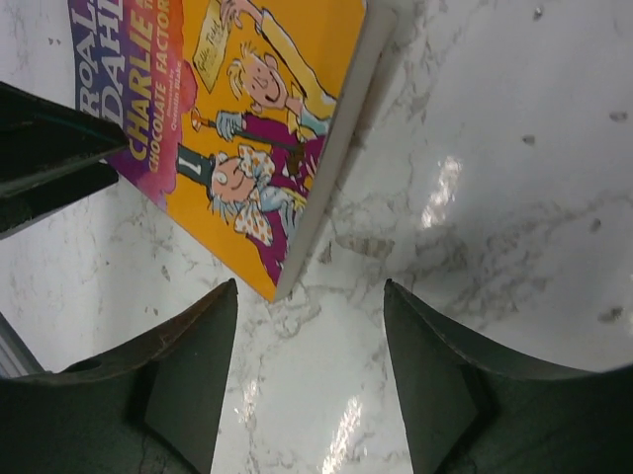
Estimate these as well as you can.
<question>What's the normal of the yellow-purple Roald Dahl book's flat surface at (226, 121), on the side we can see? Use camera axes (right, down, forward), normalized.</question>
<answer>[-0.60, 0.26, -0.76]</answer>
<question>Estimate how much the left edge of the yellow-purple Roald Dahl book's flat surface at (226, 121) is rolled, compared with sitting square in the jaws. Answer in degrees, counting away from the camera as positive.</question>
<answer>37</answer>
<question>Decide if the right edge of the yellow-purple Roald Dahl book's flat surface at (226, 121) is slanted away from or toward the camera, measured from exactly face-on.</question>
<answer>toward the camera</answer>
